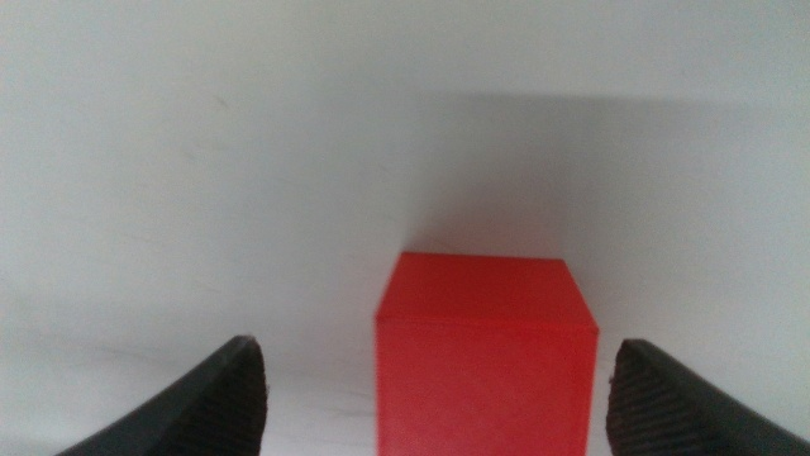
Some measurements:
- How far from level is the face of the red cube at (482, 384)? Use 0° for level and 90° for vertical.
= 1 degree
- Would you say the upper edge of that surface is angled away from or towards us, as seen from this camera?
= Towards
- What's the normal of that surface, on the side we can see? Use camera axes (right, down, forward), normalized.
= [-0.08, 0.24, -0.97]
